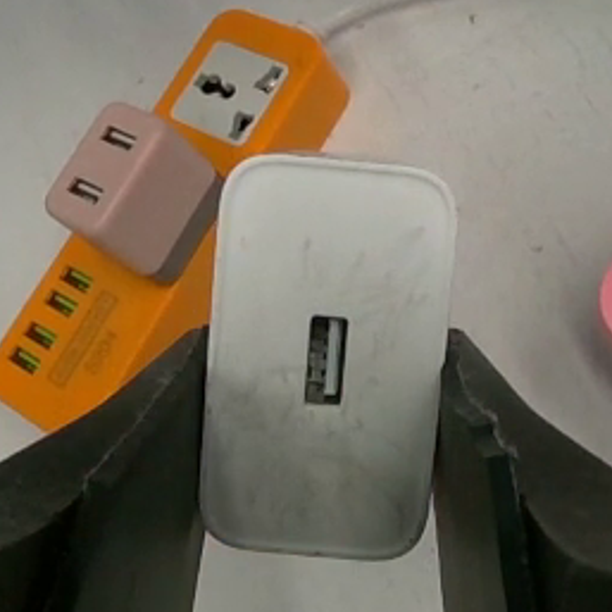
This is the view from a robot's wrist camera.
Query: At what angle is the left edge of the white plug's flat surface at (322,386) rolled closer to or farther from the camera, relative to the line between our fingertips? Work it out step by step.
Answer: Normal (right, down, forward): x=-0.03, y=0.11, z=-0.99
Line between the fingertips: x=1.00, y=0.01, z=-0.06
Result: 2° closer to the camera
